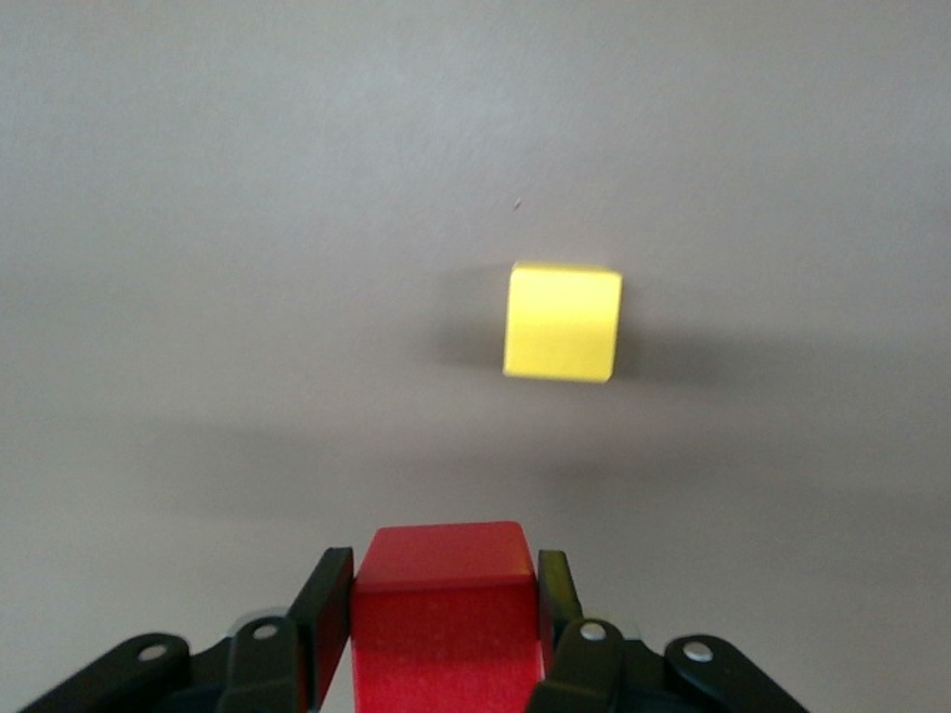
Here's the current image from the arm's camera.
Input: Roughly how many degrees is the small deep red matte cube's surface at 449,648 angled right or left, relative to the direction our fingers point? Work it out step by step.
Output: Normal (right, down, forward): x=0.03, y=-0.02, z=-1.00
Fingers: x=0.01, y=-0.08, z=1.00
Result: 2 degrees right
